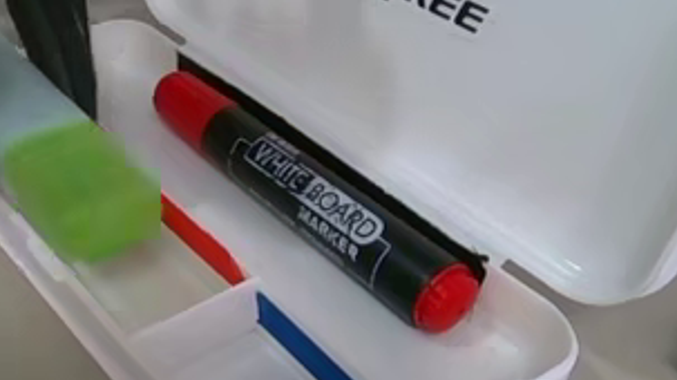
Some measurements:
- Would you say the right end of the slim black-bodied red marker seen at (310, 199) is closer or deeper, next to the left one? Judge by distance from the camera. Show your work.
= Ends: right (462, 318); left (160, 82)
Axis, left to right (right, down, forward): [0.66, 0.50, -0.56]
Result: closer
